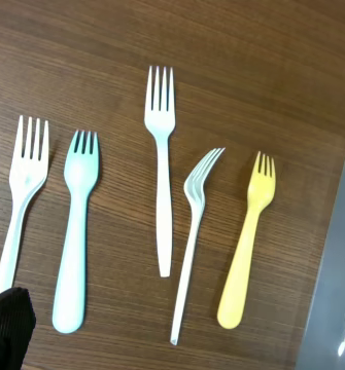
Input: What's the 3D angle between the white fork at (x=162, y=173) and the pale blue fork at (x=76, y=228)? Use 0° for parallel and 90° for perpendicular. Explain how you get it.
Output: Ends: upper (x=159, y=67); lower (x=166, y=276)
Axis, lower to upper (right, down, forward): x=-0.04, y=-0.98, z=0.19
Other ends: upper (x=86, y=131); lower (x=67, y=333)
Other axis, lower to upper: x=0.06, y=-0.99, z=0.15
Result: 6°
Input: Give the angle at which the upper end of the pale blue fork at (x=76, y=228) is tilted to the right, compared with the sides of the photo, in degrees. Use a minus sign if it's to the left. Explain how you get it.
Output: Ends: upper (x=86, y=131); lower (x=67, y=333)
Result: 6
